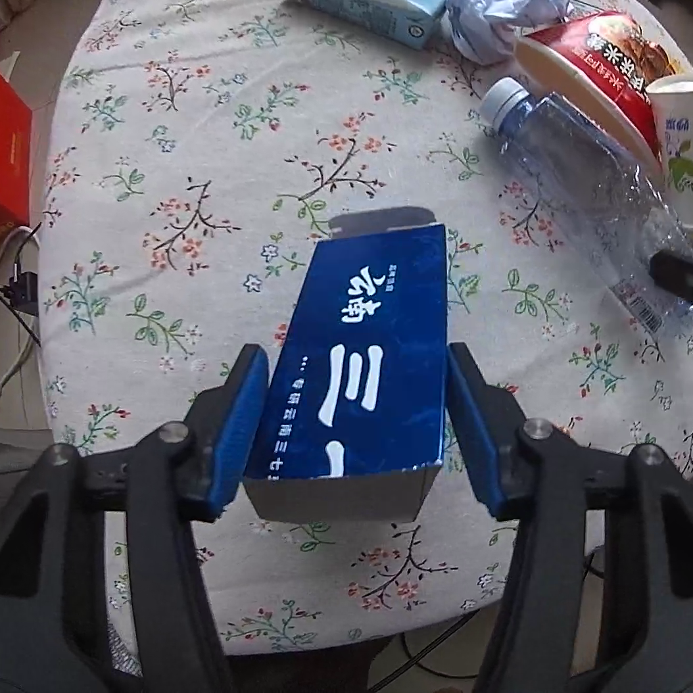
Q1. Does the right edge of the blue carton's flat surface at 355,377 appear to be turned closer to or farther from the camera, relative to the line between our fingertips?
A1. Closer to the camera.

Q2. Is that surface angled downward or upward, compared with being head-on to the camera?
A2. Upward.

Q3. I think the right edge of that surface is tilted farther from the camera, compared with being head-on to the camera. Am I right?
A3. Nope.

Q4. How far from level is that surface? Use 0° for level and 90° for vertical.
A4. 39°.

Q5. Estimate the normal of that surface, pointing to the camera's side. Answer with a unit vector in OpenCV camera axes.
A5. (-0.20, -0.66, -0.73)

